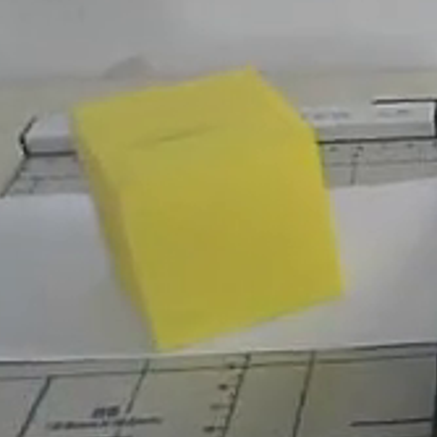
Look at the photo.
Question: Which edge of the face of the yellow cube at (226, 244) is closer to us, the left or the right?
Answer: Left.

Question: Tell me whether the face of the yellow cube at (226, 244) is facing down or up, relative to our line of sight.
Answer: Down.

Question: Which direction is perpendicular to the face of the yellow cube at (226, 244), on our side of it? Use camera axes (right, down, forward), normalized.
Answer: x=0.27, y=0.39, z=-0.88

